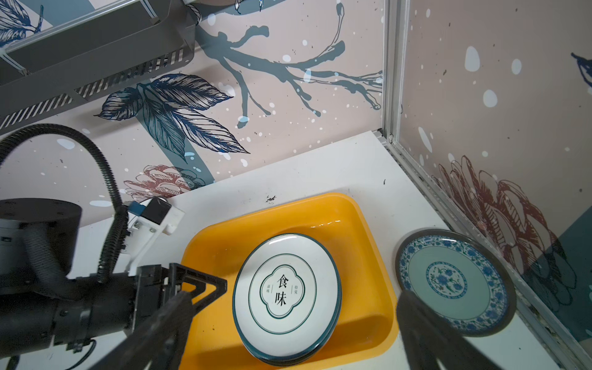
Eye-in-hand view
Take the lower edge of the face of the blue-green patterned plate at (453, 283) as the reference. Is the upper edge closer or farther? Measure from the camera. Farther.
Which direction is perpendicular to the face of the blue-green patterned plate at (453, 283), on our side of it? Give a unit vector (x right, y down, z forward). [-0.25, -0.68, -0.69]
